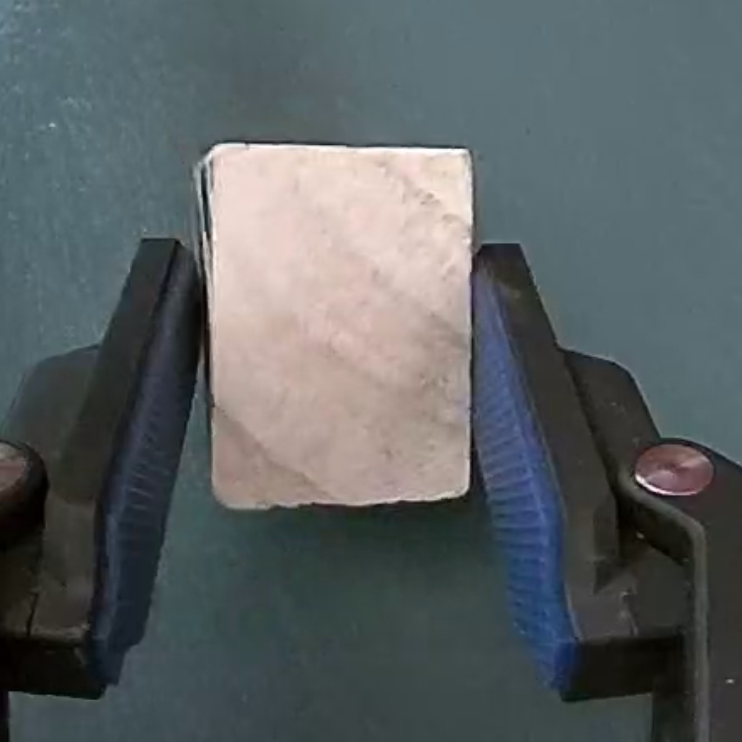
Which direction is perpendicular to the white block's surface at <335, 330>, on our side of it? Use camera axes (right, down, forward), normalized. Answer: (0.09, 0.22, -0.97)
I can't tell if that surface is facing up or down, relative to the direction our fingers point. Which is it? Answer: Up.
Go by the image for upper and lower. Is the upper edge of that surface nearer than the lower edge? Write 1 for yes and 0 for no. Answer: 1
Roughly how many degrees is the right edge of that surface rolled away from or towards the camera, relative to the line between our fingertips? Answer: 2° away from the camera.
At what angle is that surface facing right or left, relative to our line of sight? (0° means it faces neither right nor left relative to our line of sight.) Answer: 3° right.
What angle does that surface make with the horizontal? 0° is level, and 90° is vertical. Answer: 35°.
